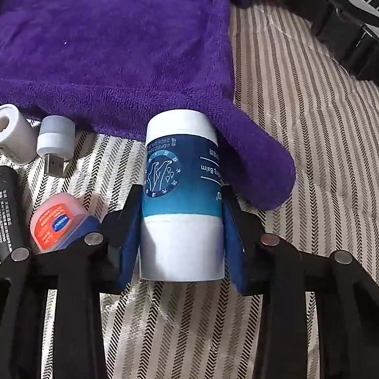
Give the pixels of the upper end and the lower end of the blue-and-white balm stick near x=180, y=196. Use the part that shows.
x=182, y=109 and x=179, y=282
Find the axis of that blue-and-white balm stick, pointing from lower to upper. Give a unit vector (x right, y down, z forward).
x=0.00, y=-0.96, z=0.27
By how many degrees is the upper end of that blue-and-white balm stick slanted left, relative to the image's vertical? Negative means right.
-1
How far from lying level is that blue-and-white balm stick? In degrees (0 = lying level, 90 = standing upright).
4 degrees
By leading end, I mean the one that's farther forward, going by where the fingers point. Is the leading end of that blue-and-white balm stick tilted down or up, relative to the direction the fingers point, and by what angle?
45 degrees up
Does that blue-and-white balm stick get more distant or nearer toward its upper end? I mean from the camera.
more distant
